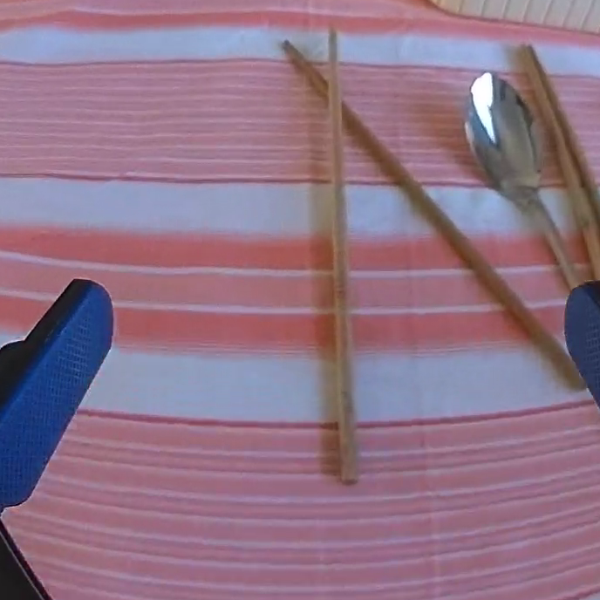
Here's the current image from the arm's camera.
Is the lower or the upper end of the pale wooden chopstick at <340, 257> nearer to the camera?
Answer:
lower
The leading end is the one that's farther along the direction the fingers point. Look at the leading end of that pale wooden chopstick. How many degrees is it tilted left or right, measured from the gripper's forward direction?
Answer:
left by 2 degrees
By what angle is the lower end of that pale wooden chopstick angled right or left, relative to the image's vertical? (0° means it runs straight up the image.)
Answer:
right by 2 degrees
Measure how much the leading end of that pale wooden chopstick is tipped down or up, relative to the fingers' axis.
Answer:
up by 34 degrees
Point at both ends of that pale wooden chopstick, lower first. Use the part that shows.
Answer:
<348, 483> and <332, 30>
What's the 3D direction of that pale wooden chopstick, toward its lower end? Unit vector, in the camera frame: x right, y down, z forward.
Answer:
(-0.01, 0.92, -0.39)
